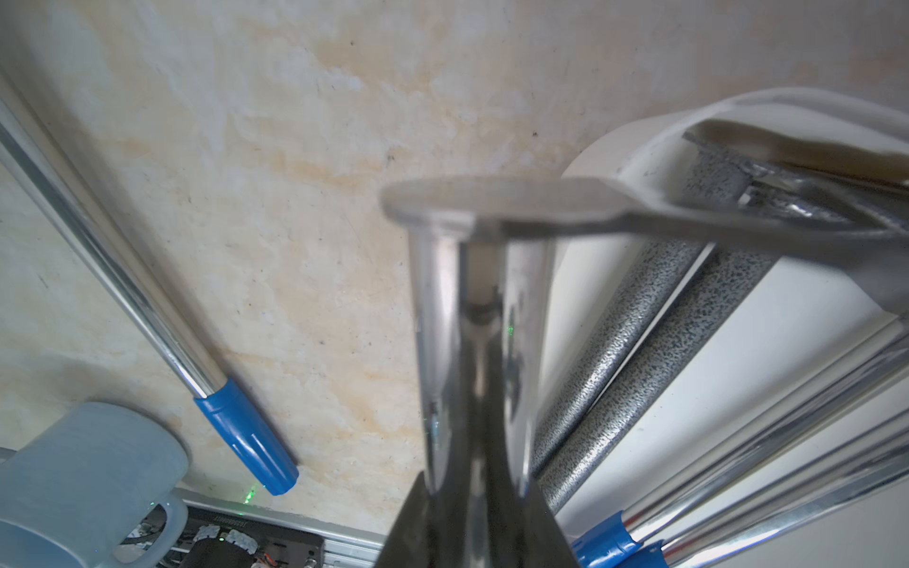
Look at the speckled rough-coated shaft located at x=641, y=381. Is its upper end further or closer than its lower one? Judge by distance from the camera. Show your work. Ends: upper x=752, y=246; lower x=543, y=500
Axis, lower to upper (right, down, forward): [0.38, -0.83, -0.40]
Result: Closer.
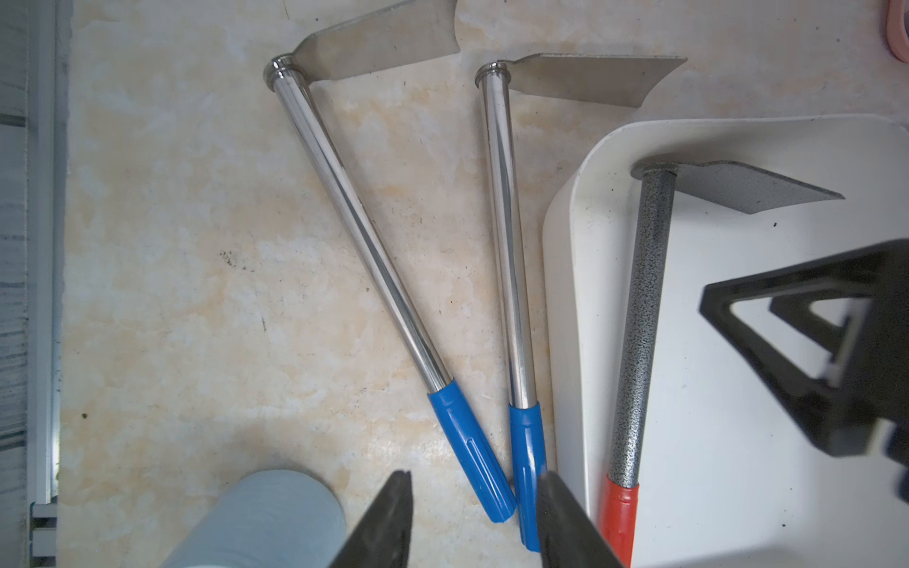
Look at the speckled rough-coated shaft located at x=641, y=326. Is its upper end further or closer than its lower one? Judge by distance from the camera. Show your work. Ends: upper x=661, y=169; lower x=620, y=485
Axis, lower to upper (right, down, forward): [0.07, -0.99, -0.08]
Result: Closer.
